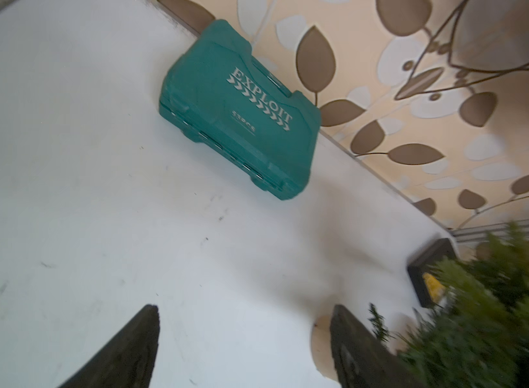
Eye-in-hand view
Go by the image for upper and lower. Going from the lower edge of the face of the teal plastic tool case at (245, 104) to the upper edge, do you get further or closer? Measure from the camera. further
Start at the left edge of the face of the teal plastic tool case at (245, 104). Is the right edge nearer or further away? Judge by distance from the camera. further away
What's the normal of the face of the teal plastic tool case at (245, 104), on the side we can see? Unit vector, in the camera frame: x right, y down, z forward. (0.57, -0.31, -0.76)
